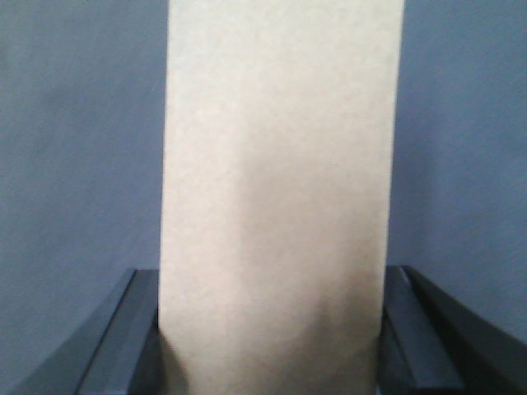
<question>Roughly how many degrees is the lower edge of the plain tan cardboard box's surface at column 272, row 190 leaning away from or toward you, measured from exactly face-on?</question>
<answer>Away by 3°</answer>
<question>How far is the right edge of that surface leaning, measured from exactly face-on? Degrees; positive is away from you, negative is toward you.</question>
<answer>1</answer>
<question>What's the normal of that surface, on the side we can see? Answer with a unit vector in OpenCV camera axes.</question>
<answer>(0.00, 0.08, -1.00)</answer>
